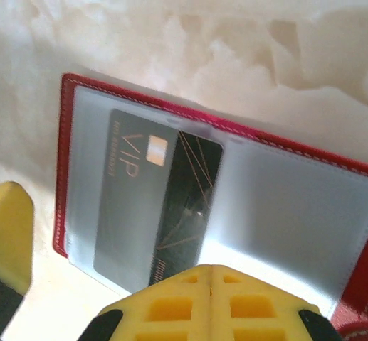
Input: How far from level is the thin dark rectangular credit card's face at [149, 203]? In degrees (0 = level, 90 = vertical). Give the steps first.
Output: Normal (right, down, forward): x=-0.52, y=0.18, z=-0.84
Up: x=-0.52, y=0.19, z=-0.84
Result: 0 degrees
